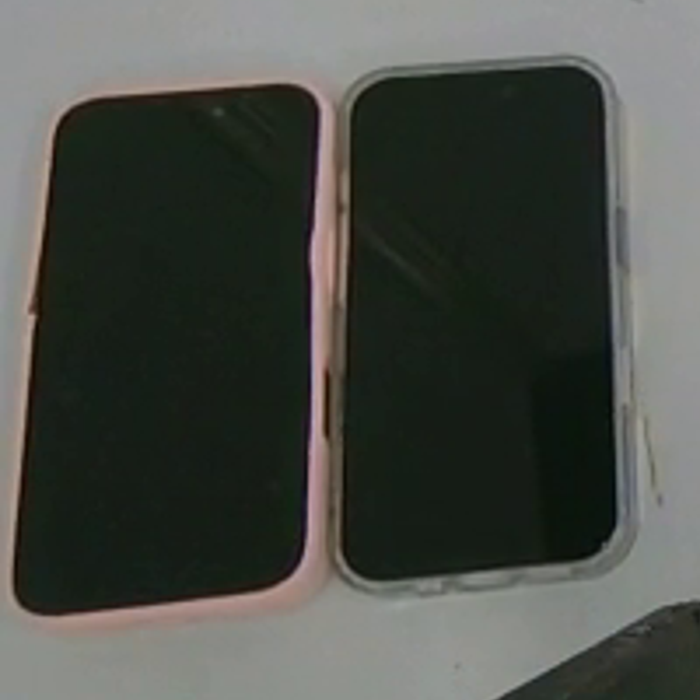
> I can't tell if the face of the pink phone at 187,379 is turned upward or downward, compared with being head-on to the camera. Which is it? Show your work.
Normal (right, down, forward): x=-0.39, y=-0.35, z=-0.85
Result: up
